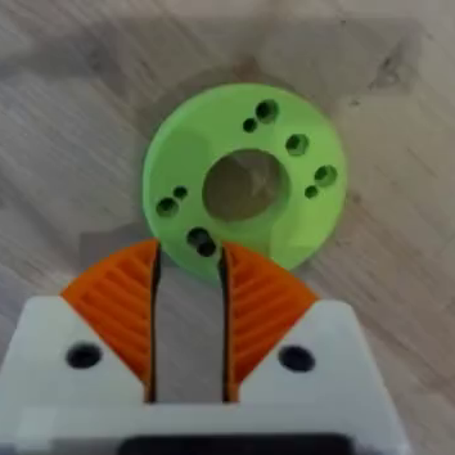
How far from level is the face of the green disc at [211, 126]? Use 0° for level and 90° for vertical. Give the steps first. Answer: Normal (right, down, forward): x=0.18, y=0.37, z=-0.91
Up: x=0.16, y=0.33, z=-0.93
Result: 3 degrees
